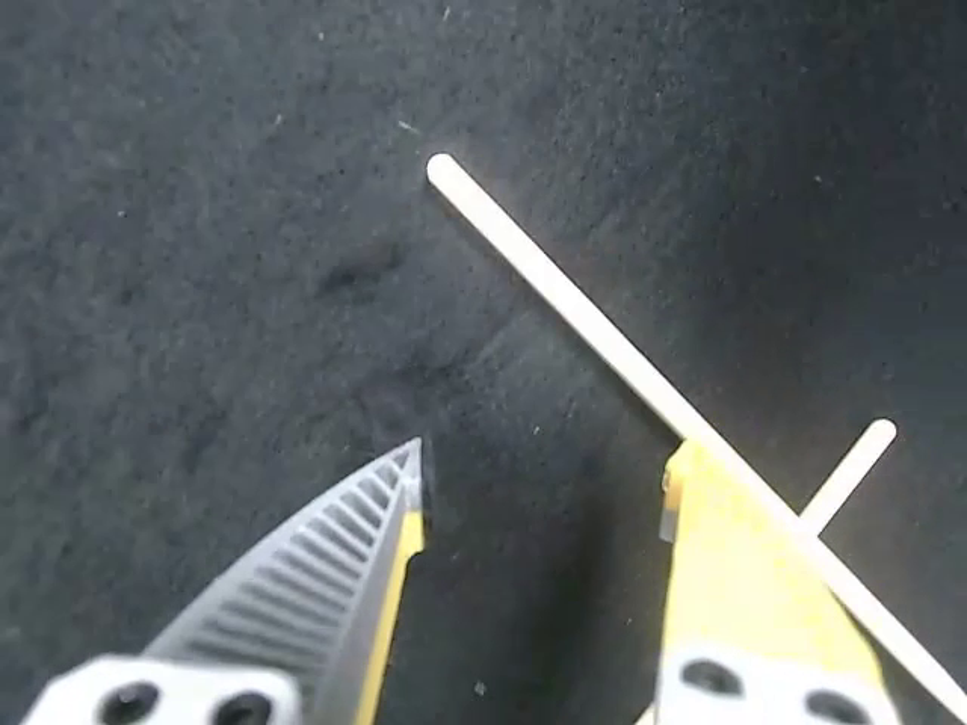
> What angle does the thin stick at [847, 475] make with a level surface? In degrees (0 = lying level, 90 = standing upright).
0°.
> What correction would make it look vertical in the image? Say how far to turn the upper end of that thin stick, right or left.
Turn it 38° left.
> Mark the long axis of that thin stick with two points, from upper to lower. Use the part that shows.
[889, 420] and [805, 529]
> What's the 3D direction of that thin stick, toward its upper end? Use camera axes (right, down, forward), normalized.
x=0.63, y=-0.77, z=0.05
